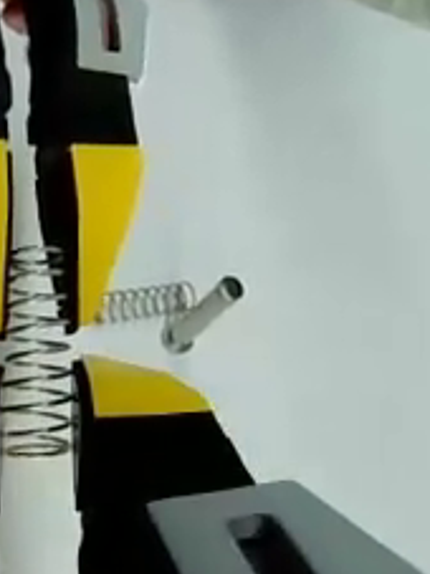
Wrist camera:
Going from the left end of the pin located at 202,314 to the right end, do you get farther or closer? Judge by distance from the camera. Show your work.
Ends: right 239,280; left 164,346
Axis, left to right (right, down, forward): (0.45, -0.43, -0.79)
Result: closer
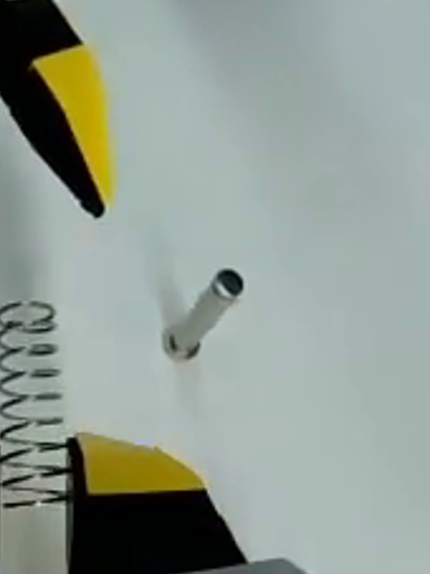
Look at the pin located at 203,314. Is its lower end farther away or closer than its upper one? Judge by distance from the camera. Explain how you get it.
Ends: lower 167,355; upper 238,273
Axis, upper to lower (right, down, forward): (-0.37, 0.46, 0.81)
Result: farther away
